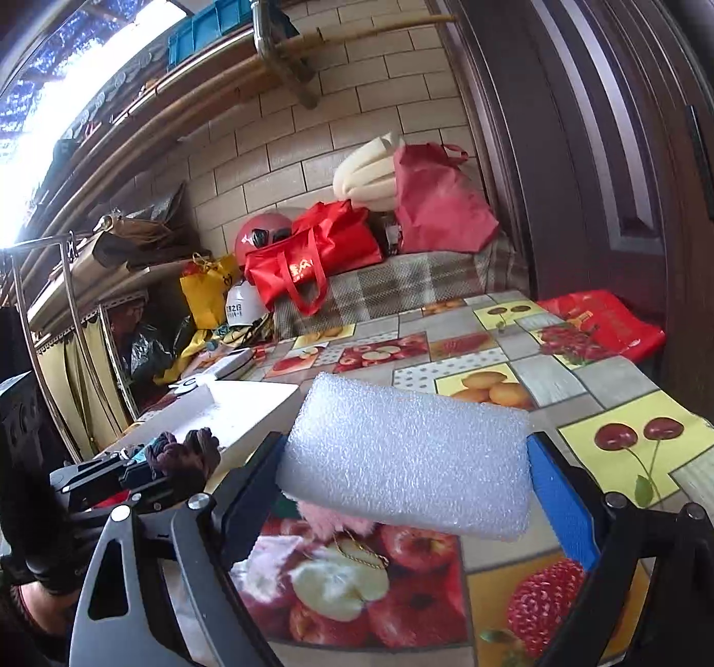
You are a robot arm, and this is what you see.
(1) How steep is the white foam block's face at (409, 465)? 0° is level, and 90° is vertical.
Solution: 35°
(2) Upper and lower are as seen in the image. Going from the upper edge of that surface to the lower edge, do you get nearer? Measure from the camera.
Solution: Yes
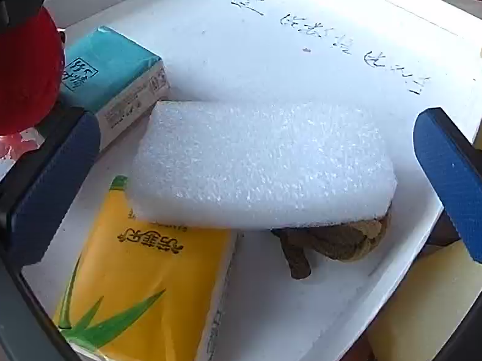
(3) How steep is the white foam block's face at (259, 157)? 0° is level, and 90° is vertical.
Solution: 7°
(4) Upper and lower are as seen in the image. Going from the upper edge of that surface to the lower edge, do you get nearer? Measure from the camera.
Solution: Yes
